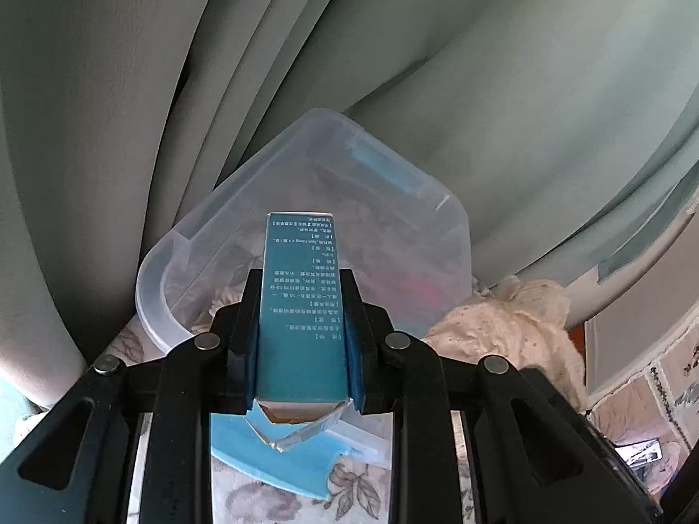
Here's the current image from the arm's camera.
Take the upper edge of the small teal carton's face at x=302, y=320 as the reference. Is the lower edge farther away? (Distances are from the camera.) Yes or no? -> No
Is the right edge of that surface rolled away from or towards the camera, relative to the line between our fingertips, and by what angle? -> 1° towards
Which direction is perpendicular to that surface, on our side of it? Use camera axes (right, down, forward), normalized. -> [0.11, -0.59, -0.80]
